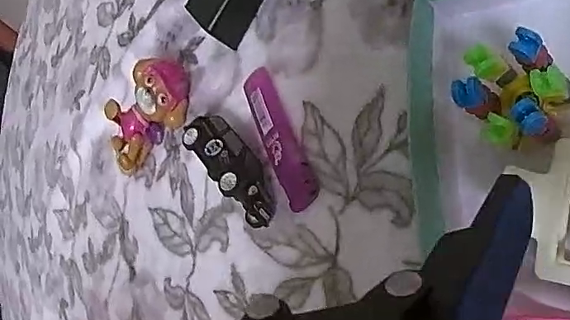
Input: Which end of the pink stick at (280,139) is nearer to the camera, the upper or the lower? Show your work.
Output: Ends: lower (310,207); upper (254,70)
Axis, upper to lower (right, down, forward): x=0.35, y=0.78, z=-0.52
Result: Lower.
